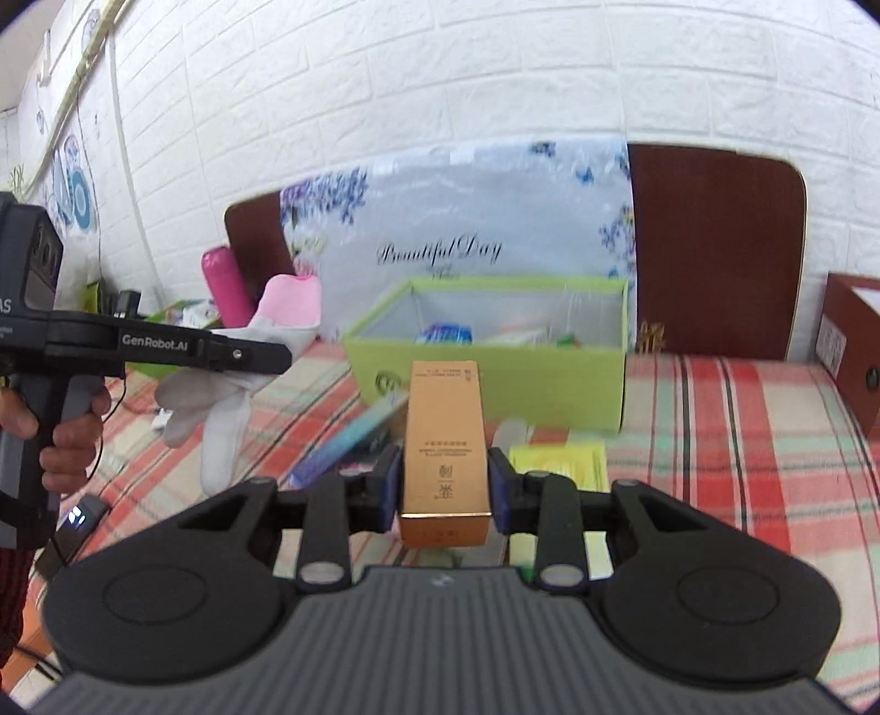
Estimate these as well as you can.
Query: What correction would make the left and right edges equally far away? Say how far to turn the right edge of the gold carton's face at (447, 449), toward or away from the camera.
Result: 0 degrees
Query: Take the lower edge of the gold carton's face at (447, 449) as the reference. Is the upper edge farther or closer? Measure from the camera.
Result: farther
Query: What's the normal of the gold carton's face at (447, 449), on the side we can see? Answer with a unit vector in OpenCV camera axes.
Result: x=-0.01, y=-0.76, z=-0.65
